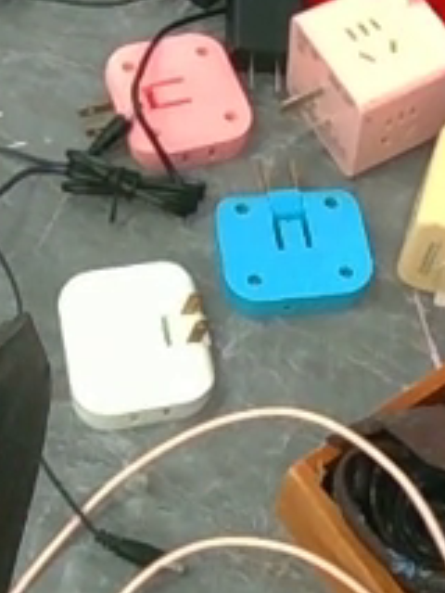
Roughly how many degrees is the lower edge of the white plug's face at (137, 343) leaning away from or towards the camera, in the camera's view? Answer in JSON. {"direction": "towards", "degrees": 26}
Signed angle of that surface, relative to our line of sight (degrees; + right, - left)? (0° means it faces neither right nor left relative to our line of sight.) 1
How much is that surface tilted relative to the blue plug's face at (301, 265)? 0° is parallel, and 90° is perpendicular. 1 deg
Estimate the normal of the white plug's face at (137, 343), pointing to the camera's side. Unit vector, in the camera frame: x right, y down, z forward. x=0.07, y=-0.47, z=-0.88
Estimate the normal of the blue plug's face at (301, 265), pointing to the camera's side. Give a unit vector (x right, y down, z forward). x=0.06, y=-0.48, z=-0.87
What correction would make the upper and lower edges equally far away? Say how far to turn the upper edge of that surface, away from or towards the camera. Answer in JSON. {"turn": "towards", "degrees": 30}
